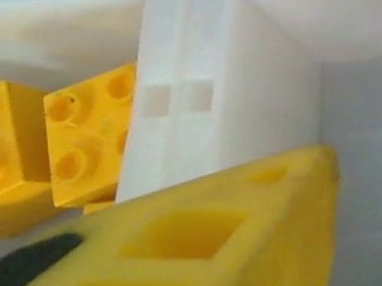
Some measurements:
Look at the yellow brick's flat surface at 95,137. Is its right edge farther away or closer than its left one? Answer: closer
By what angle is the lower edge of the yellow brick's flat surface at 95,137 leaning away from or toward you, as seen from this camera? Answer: toward me by 7°
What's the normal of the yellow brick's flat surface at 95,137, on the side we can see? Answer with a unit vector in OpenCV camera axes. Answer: x=-0.44, y=-0.07, z=-0.89
